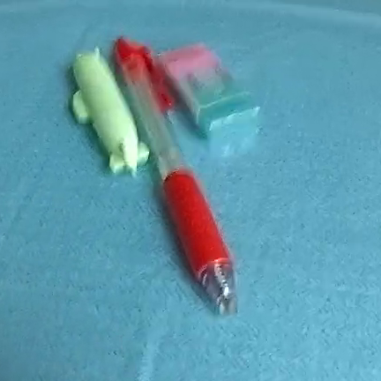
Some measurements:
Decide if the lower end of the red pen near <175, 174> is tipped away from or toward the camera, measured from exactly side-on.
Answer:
Toward the camera.
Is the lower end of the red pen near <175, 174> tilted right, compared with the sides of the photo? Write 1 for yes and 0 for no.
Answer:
1
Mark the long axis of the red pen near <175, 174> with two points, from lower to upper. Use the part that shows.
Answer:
<226, 314> and <125, 36>
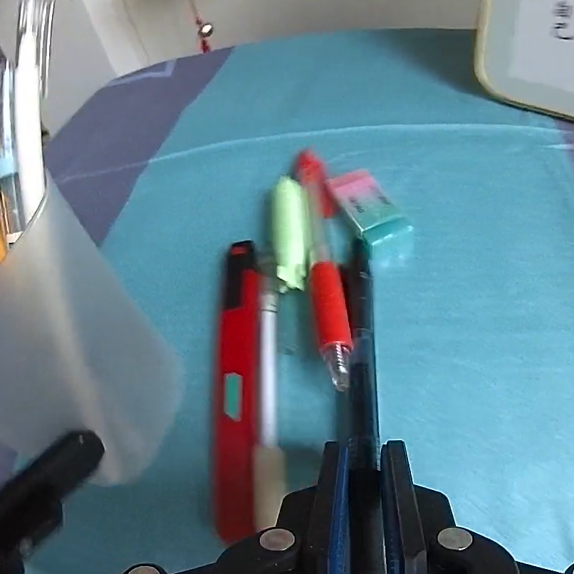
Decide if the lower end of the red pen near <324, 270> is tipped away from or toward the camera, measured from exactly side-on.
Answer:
Toward the camera.
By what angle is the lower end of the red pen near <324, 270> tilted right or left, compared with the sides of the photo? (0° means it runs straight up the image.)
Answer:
Right by 8 degrees.
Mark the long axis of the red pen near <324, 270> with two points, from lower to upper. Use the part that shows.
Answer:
<341, 391> and <308, 150>
